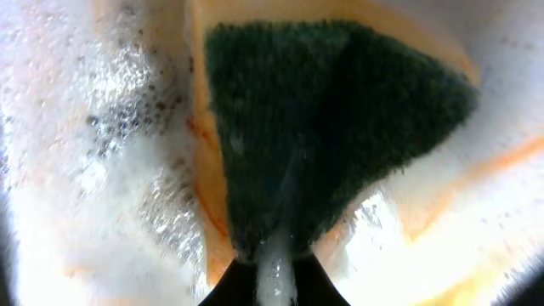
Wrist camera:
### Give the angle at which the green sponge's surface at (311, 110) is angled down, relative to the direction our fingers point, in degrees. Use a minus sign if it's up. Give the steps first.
Normal (right, down, forward): [0.06, 0.35, -0.93]
Fingers: [0.01, -0.44, 0.90]
Result: -5

